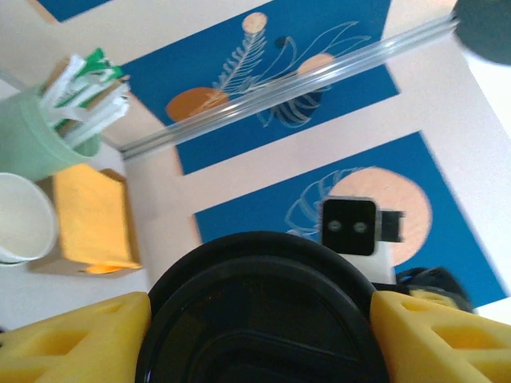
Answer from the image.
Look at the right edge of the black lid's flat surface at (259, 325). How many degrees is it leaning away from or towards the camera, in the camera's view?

towards by 5 deg

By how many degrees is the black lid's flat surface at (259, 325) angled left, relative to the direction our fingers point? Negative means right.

6

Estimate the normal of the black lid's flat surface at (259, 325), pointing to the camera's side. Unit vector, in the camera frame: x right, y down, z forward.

x=-0.10, y=-0.25, z=-0.96

